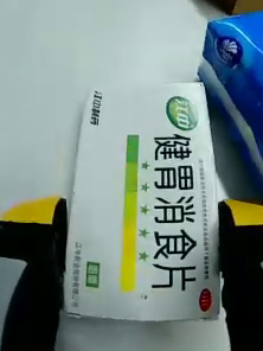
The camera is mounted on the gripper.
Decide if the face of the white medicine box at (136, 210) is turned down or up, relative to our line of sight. Up.
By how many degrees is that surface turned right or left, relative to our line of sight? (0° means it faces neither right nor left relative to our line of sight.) Left by 4 deg.
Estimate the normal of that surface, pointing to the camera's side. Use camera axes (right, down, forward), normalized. (-0.09, -0.34, -0.94)
